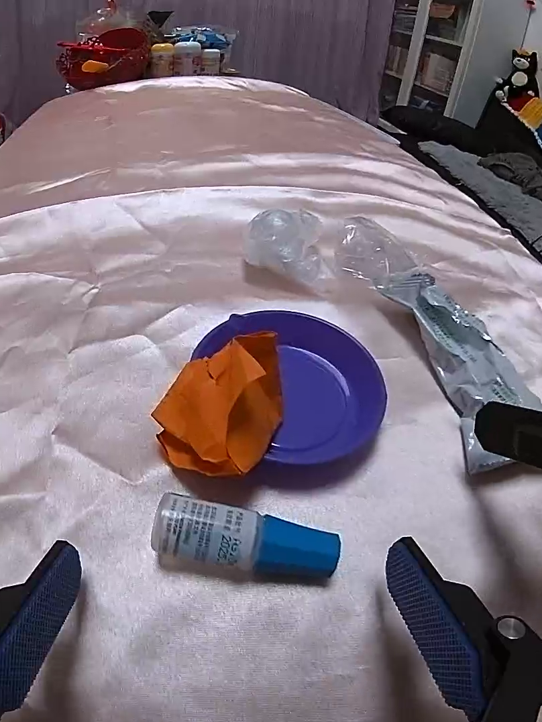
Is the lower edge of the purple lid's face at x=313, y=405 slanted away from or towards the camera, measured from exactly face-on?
towards
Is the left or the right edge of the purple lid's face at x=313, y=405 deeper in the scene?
right
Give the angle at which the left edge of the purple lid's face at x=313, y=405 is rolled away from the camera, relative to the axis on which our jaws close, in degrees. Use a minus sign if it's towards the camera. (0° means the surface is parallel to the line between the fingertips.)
-2
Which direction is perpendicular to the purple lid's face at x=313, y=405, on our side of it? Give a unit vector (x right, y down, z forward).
(0.11, -0.69, -0.71)
